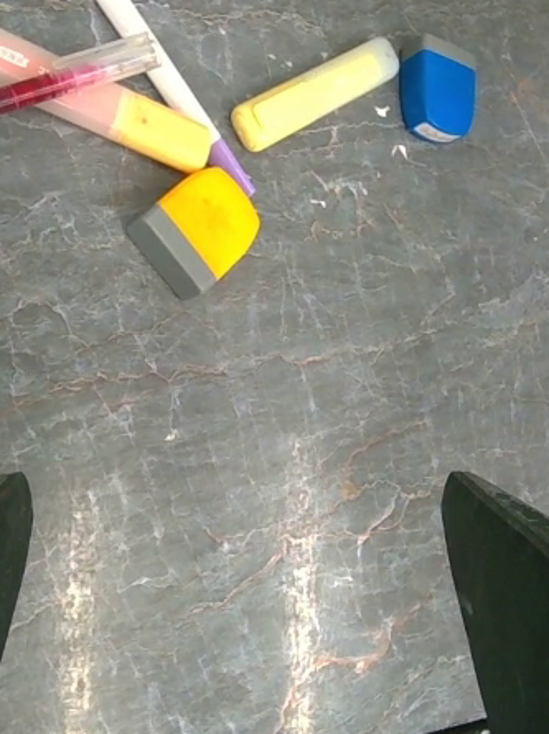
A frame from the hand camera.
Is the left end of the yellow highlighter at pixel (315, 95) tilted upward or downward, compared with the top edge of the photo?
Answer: Down.
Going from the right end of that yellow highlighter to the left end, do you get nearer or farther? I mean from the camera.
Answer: Nearer.
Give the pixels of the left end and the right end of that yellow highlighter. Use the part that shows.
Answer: (238, 135) and (396, 52)
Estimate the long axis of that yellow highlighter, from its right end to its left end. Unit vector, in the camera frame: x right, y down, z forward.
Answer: x=-0.65, y=0.53, z=-0.55
